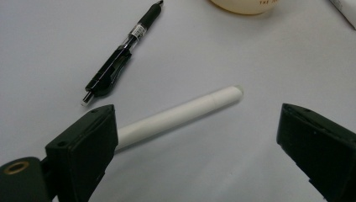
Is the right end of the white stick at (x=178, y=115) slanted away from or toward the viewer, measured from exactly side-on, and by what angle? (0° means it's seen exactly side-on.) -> 17 degrees away
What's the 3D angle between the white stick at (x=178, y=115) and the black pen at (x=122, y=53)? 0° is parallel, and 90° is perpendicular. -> 46 degrees
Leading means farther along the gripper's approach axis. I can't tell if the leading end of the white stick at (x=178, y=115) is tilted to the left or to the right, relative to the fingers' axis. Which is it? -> right
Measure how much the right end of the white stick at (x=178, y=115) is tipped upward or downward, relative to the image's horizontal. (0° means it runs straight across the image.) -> 21 degrees up
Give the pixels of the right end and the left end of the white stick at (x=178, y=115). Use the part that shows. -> (x=242, y=90) and (x=113, y=140)
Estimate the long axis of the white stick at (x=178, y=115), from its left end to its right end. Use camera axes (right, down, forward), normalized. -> [0.90, -0.33, 0.28]
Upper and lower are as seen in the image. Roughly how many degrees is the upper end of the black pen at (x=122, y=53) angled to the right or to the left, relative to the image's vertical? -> 36 degrees right
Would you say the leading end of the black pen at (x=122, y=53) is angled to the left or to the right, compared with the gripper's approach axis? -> right
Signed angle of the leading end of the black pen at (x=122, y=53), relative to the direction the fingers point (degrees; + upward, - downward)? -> 39
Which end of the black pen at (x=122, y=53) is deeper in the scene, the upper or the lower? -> upper
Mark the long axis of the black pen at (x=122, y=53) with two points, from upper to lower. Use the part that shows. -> (x=162, y=0) and (x=84, y=106)
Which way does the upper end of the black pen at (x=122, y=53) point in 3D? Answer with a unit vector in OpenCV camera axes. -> [0.32, -0.79, 0.52]
